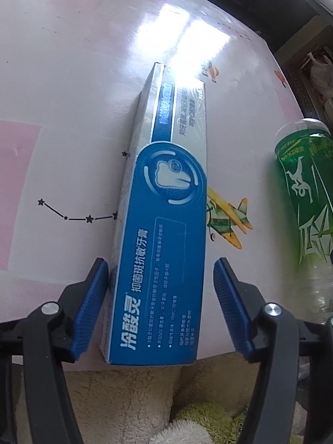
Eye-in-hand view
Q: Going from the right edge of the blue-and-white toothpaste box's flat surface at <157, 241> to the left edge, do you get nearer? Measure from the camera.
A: yes
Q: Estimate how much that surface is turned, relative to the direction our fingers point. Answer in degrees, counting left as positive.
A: -23
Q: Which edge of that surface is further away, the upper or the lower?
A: the upper edge
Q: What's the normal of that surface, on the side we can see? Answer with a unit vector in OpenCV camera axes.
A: x=0.38, y=-0.25, z=-0.89
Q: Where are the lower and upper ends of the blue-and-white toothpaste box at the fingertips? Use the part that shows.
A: <147, 368> and <177, 64>
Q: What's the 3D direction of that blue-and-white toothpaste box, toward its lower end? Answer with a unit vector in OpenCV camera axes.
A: x=-0.09, y=0.95, z=-0.31
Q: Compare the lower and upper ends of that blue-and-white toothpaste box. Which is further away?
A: the upper end
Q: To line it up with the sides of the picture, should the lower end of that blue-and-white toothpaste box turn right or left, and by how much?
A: turn it 6° right
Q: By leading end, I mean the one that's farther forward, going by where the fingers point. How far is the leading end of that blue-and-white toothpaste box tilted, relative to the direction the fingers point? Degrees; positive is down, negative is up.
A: -54
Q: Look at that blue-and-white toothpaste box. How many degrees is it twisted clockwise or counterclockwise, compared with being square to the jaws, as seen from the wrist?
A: 7° clockwise
